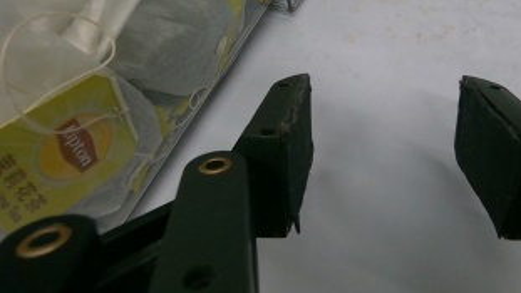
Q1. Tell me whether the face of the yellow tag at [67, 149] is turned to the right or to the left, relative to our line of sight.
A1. right

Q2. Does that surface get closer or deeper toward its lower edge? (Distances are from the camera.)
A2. deeper

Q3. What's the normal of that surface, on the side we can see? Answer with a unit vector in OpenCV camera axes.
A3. (0.82, 0.37, -0.44)

